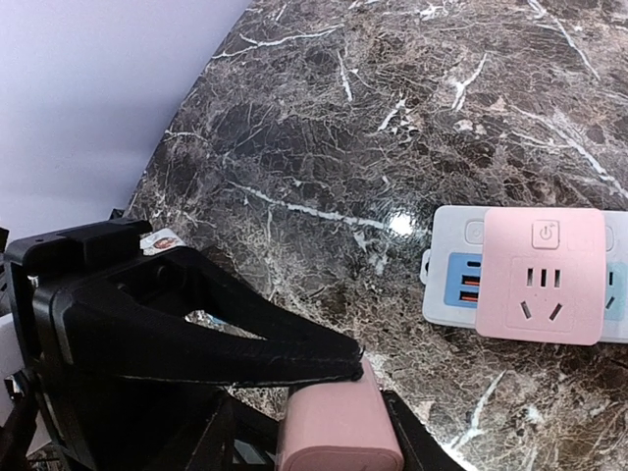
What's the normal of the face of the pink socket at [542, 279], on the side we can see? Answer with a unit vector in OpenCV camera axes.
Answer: (-0.57, -0.22, -0.79)
